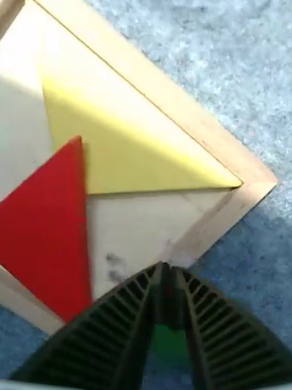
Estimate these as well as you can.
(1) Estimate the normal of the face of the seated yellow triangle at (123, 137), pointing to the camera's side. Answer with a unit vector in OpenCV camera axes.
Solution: x=-0.15, y=0.25, z=-0.96
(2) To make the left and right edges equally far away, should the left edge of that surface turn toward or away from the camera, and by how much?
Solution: turn it 12 degrees toward the camera
